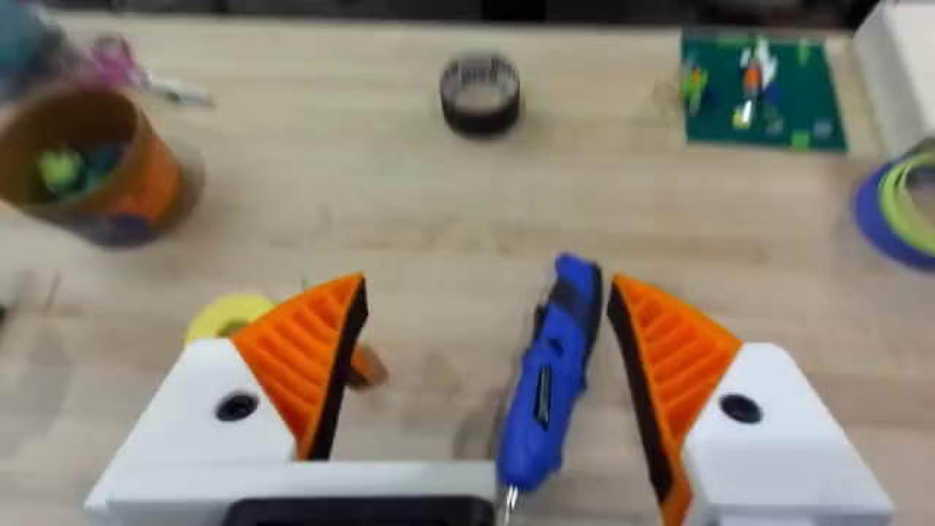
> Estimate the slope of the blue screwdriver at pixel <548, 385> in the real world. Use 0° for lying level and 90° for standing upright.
1°
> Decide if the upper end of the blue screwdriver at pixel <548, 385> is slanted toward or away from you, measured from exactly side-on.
Away
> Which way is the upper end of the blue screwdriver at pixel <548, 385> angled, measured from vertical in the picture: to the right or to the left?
Right
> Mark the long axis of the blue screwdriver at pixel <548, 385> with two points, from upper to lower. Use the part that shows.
<587, 260> and <505, 522>
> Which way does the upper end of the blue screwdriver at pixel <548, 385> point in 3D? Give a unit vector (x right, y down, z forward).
x=0.36, y=-0.85, z=0.40
